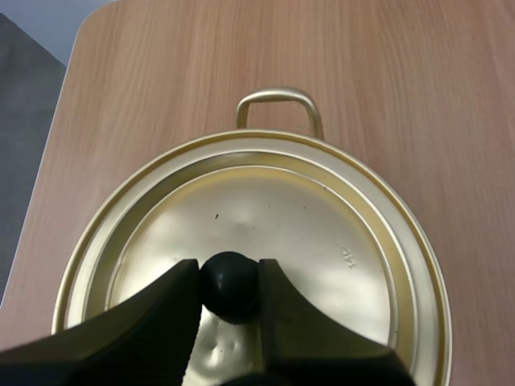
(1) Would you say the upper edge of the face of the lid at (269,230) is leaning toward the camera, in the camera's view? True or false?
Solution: false
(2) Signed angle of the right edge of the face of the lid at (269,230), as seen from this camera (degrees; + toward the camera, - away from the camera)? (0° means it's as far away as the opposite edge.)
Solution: 6
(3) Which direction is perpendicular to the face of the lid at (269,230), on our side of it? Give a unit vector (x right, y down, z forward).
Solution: x=-0.14, y=-0.33, z=-0.94
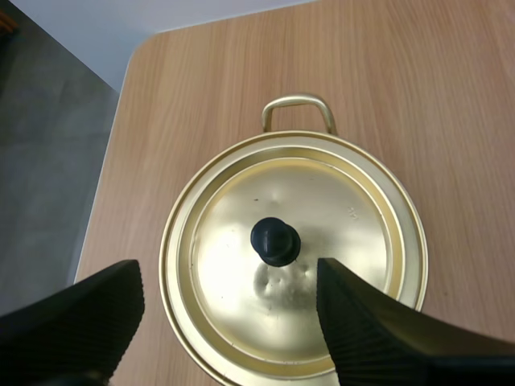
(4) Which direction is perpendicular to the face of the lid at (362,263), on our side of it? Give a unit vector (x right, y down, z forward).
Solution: x=-0.30, y=-0.26, z=-0.92
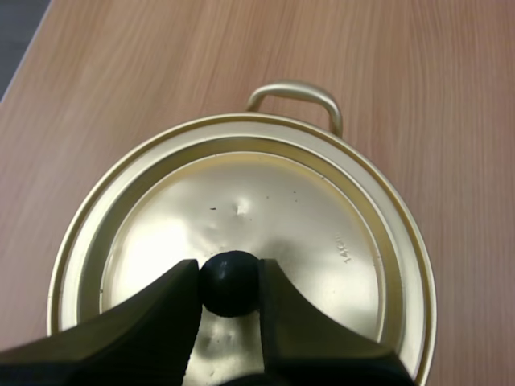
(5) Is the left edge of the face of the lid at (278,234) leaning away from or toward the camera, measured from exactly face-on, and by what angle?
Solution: 1° away
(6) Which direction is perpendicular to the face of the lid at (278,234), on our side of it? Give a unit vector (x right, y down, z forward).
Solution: x=-0.08, y=-0.22, z=-0.97
